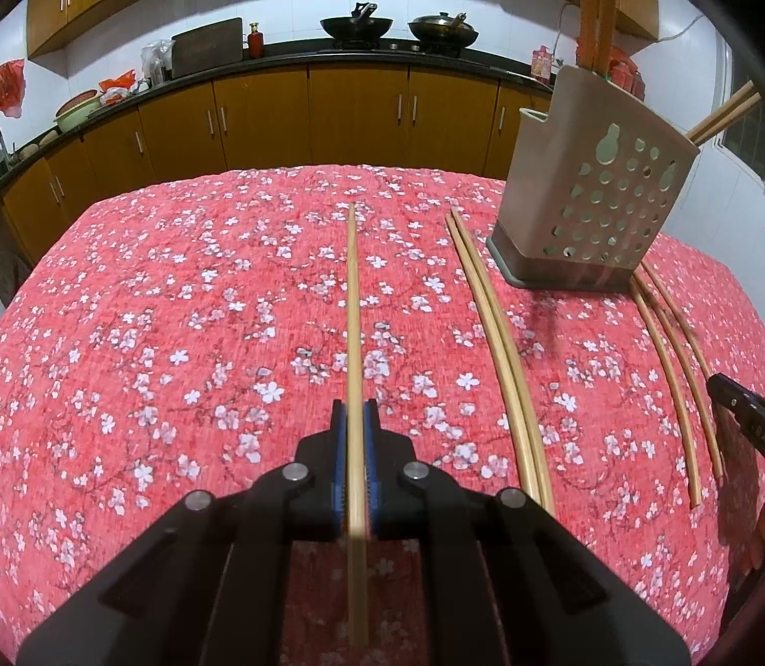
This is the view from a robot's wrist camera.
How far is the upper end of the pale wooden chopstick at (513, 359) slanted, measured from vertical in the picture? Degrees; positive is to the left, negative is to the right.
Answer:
17
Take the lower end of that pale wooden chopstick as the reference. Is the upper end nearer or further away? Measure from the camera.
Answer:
further away
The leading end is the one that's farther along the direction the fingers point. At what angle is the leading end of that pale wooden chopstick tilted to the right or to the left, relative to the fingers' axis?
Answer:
right by 1°
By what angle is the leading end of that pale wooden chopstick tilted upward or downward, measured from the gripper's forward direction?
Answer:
up by 36°
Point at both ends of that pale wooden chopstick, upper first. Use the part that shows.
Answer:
(452, 207) and (549, 516)
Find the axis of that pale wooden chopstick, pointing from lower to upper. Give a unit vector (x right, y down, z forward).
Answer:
x=-0.05, y=-0.78, z=0.62
